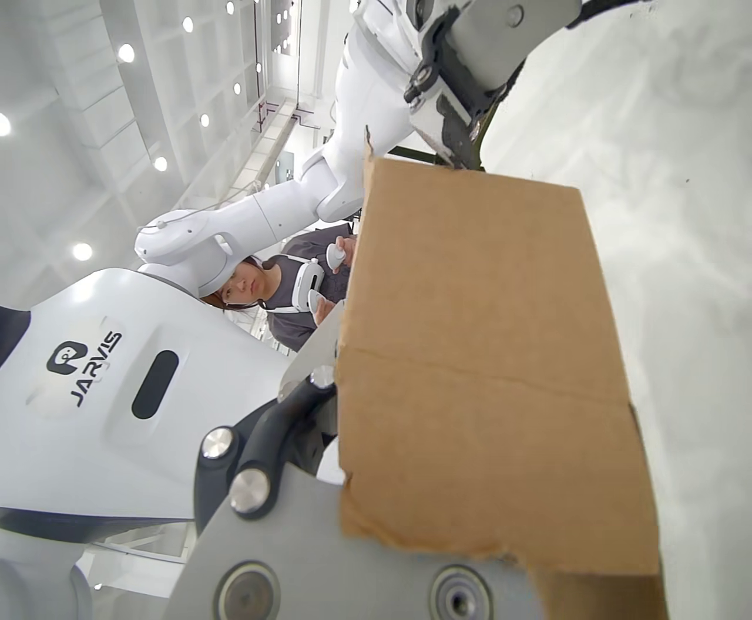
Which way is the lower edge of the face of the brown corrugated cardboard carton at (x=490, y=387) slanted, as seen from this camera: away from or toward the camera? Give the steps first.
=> Normal (right, down, forward): (0.06, -0.46, -0.89)
Result: Toward
